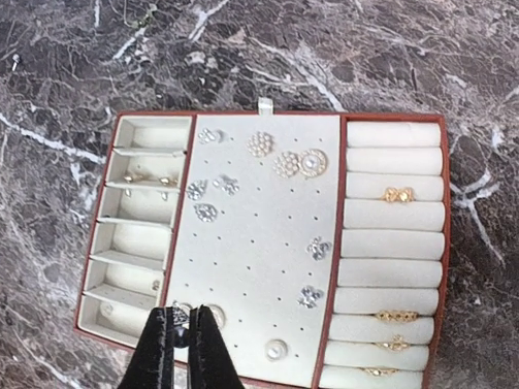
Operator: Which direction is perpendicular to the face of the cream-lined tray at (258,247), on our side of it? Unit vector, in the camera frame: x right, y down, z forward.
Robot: [-0.16, -0.21, -0.96]
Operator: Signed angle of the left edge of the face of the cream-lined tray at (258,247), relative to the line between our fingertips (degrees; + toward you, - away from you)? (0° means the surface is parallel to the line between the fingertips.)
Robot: -21
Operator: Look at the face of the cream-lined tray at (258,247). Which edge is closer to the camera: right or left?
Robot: right
